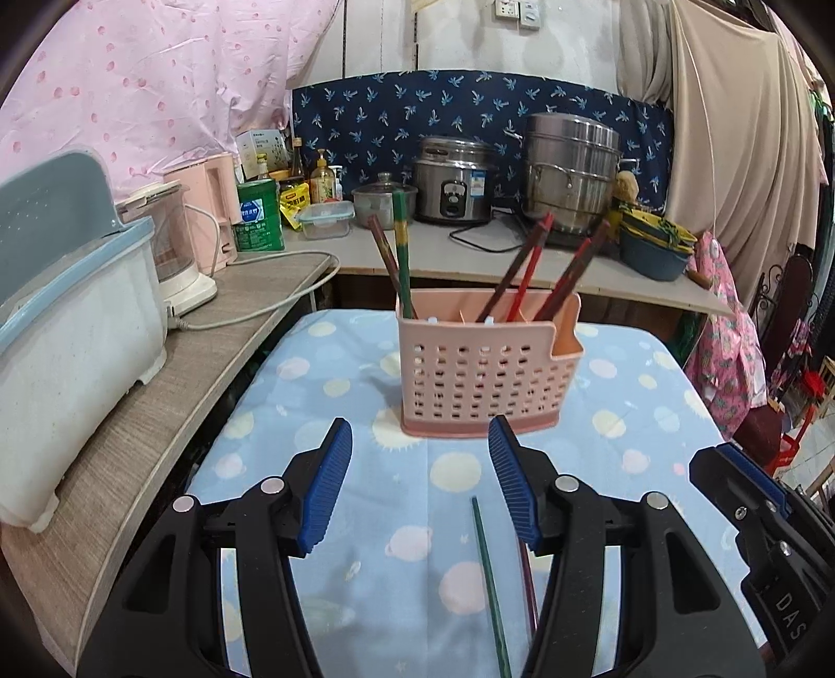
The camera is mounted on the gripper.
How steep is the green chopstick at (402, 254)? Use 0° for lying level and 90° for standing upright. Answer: 82°
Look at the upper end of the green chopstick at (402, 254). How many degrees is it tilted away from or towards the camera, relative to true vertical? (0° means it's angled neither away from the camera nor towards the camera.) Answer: 7° towards
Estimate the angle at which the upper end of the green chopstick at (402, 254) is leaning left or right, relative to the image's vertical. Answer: 4° left
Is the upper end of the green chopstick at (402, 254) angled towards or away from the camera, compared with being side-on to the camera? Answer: Towards
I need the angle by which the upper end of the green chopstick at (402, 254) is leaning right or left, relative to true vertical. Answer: 2° left
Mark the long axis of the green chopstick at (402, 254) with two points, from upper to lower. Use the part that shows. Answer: (398, 190) and (407, 318)
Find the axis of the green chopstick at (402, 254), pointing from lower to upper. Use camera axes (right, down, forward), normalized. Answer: [-0.03, -0.74, -0.68]
